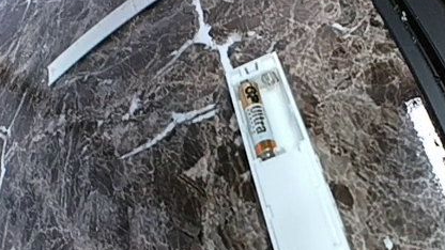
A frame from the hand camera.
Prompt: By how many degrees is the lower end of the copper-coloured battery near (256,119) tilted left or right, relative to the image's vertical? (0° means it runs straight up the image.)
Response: right by 17 deg

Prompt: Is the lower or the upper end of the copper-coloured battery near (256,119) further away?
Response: the upper end

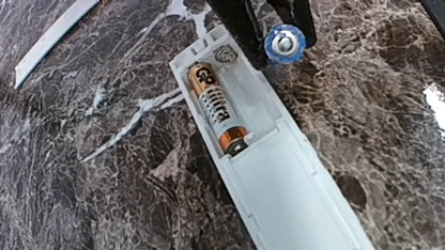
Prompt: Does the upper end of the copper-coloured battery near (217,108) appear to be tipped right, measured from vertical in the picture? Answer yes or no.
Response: no

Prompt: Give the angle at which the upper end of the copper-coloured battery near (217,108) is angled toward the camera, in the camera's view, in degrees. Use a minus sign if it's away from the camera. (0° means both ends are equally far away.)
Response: -41

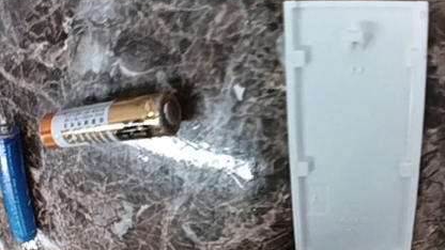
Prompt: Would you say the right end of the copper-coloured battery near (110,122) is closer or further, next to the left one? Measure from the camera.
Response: closer

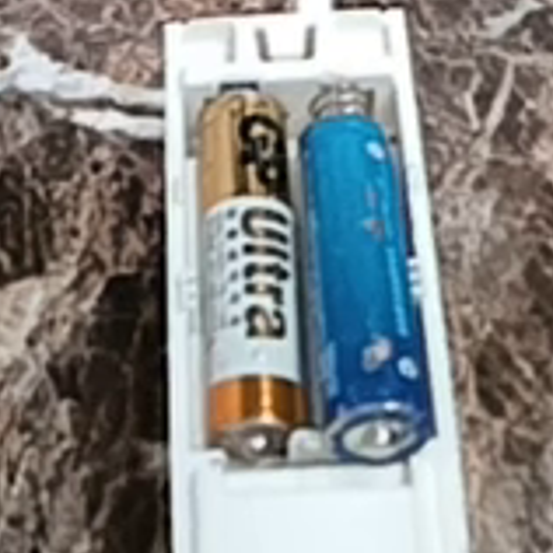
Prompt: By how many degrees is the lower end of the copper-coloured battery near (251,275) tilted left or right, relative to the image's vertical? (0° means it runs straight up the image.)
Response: right by 4 deg

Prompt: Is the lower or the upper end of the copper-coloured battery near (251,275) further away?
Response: the upper end

